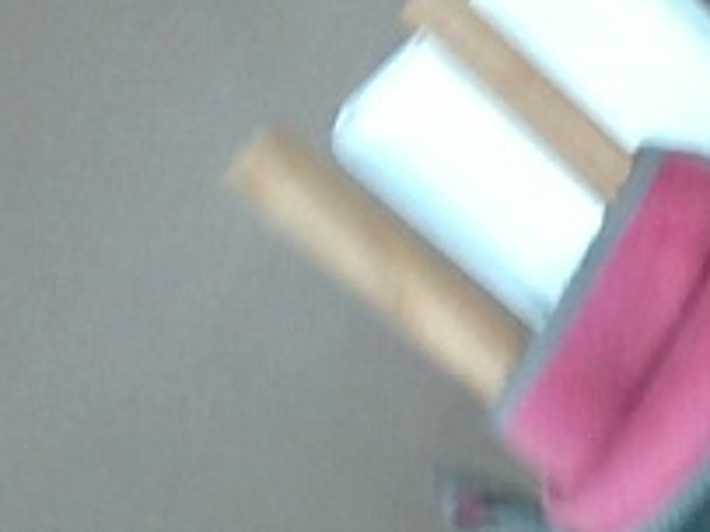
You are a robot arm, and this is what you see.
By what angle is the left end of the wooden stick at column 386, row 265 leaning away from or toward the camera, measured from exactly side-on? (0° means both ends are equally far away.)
2 degrees toward the camera
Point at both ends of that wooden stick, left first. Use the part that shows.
column 248, row 145 and column 514, row 376
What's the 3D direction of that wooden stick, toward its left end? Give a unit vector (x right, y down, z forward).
(-0.73, -0.69, -0.03)
